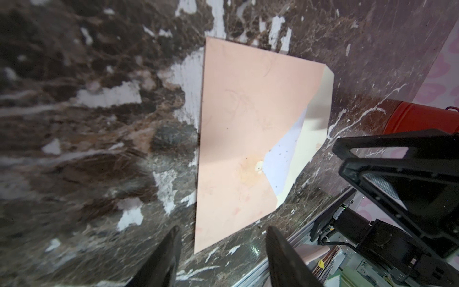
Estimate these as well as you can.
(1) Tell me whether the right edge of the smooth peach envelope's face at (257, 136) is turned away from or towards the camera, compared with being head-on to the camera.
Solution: Away.
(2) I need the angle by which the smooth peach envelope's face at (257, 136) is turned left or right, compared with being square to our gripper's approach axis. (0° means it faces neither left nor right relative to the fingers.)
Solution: Right by 32°.
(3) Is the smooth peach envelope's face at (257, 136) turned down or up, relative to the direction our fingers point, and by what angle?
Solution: Down by 2°.
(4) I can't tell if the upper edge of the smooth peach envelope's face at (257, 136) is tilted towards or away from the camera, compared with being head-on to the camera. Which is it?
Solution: Towards.
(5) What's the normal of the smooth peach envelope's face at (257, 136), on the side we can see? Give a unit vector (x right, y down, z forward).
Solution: x=0.57, y=0.41, z=-0.72
